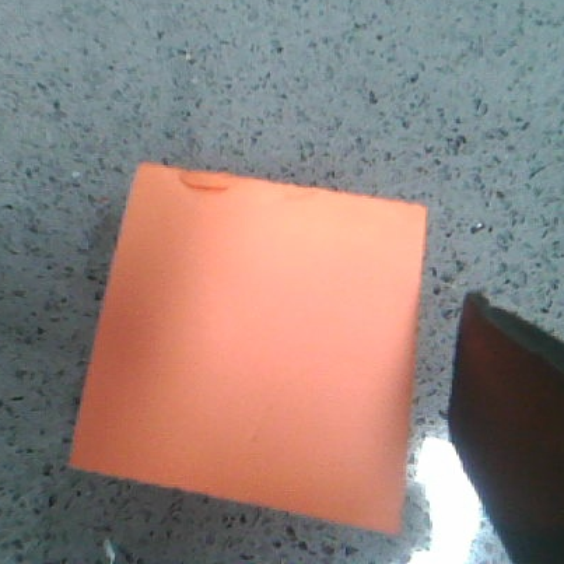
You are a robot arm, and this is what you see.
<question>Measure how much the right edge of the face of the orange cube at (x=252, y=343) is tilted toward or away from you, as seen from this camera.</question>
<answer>away by 1 deg</answer>
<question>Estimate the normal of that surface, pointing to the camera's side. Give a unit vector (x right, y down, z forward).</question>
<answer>[0.06, -0.21, -0.98]</answer>
